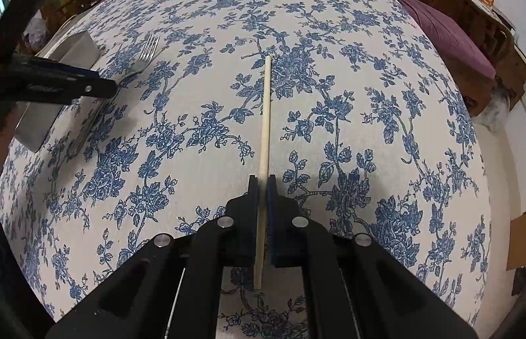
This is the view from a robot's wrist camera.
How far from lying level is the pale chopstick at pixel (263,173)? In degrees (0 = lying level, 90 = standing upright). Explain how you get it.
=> Ends: upper (268,55); lower (258,289)
Axis, lower to upper (right, down, forward): [0.04, -0.95, 0.32]
Up: [-0.03, -0.36, -0.93]
Result: 3 deg
